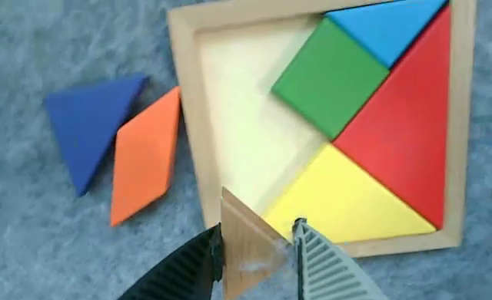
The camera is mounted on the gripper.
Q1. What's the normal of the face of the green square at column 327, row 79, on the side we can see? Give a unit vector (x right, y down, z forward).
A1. x=-0.06, y=0.18, z=-0.98

